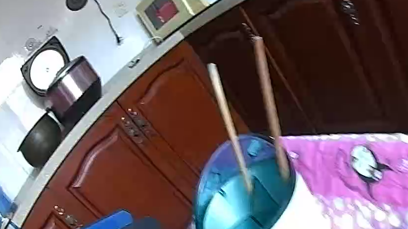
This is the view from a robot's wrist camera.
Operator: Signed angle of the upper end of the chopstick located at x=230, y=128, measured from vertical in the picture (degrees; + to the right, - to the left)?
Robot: -17
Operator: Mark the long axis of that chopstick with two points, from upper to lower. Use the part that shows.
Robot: x=211, y=62 and x=252, y=194
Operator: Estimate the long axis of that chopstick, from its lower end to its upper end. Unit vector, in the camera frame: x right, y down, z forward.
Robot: x=-0.31, y=-0.95, z=0.07
